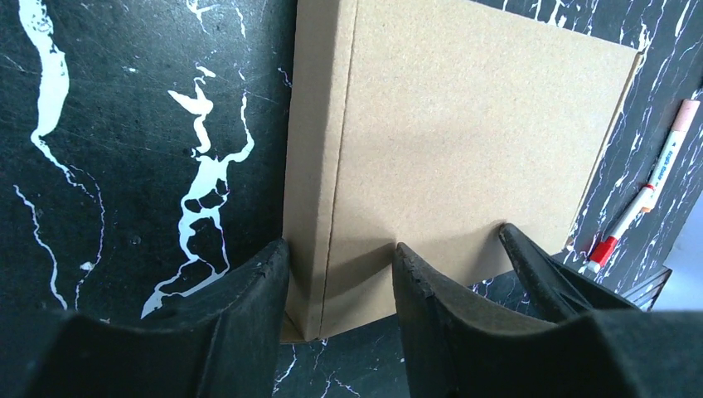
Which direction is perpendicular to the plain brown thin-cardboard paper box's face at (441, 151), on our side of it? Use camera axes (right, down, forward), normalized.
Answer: x=0.54, y=0.38, z=-0.75
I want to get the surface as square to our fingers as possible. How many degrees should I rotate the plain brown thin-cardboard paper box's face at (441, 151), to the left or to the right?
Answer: Turn it 34° left
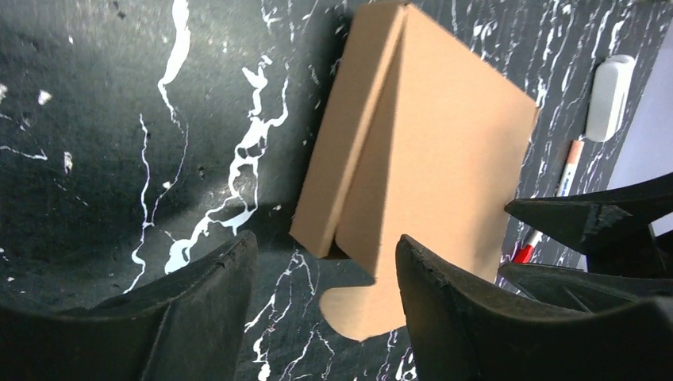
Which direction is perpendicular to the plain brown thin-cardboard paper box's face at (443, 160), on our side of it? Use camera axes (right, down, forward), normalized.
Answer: x=0.69, y=0.16, z=-0.71
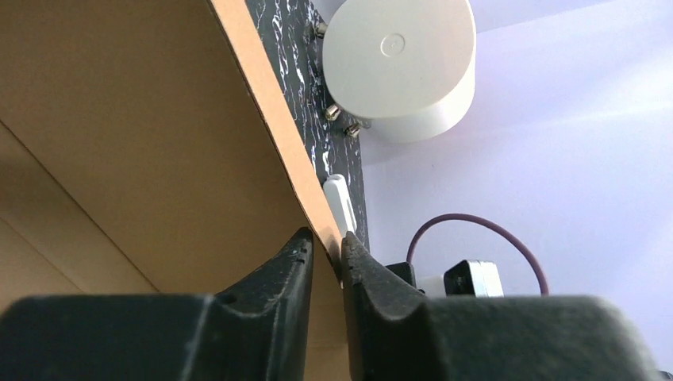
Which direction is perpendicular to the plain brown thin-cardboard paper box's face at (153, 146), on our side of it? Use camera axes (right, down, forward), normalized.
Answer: x=-0.19, y=0.61, z=-0.77
